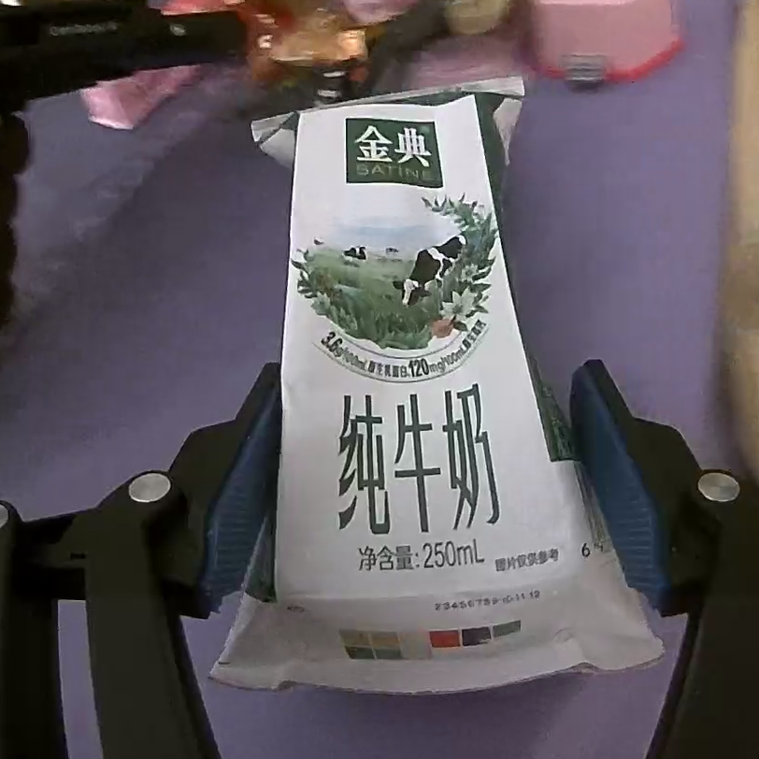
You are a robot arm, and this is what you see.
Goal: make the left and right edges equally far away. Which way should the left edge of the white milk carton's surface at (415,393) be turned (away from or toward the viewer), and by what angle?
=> Turn it 1° toward the viewer.
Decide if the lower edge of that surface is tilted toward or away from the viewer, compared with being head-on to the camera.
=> Toward the viewer.
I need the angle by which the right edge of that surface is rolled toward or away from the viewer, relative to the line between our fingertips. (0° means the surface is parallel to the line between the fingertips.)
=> 0°.
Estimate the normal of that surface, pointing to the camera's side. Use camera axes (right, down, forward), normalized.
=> [-0.07, -0.43, -0.90]
